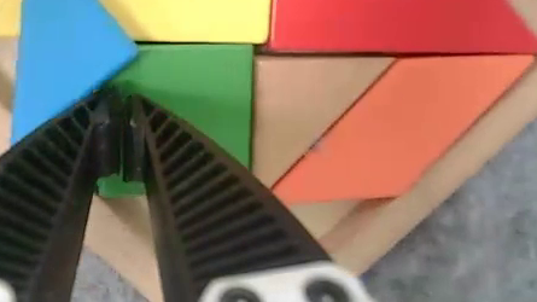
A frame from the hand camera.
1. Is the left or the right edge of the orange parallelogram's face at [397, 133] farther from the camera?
The right edge.
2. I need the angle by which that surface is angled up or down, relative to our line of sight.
22° down.
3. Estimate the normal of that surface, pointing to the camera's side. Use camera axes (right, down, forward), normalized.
[0.30, 0.37, -0.88]
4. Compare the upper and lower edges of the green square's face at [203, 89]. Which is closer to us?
The upper edge.
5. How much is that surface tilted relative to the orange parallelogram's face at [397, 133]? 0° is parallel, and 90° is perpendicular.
7°.
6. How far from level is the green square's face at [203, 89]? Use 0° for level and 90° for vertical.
6°.
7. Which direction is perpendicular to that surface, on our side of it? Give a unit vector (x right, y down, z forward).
[0.18, 0.37, -0.91]
